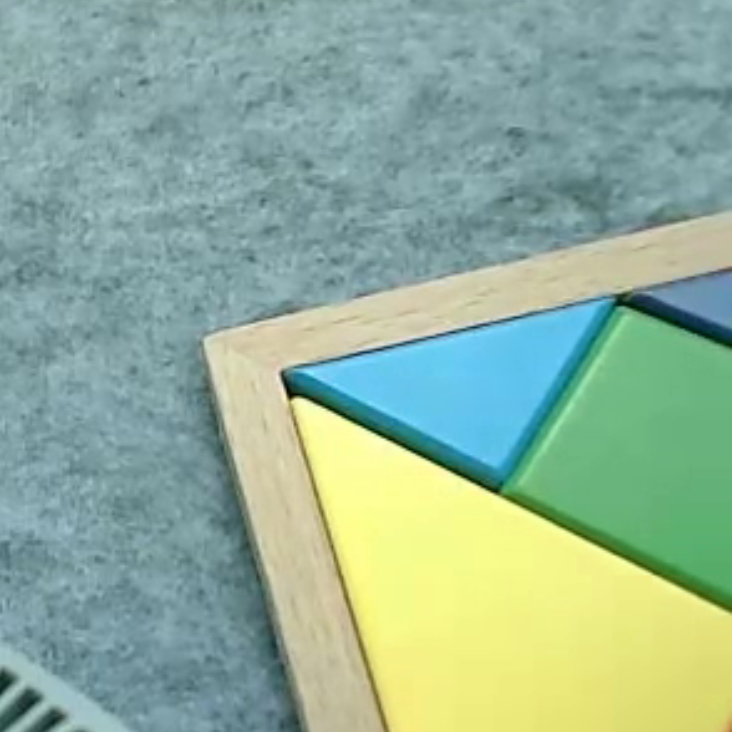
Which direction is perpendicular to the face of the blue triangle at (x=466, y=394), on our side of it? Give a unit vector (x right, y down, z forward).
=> (0.06, -0.45, -0.89)
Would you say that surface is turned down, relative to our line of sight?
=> no
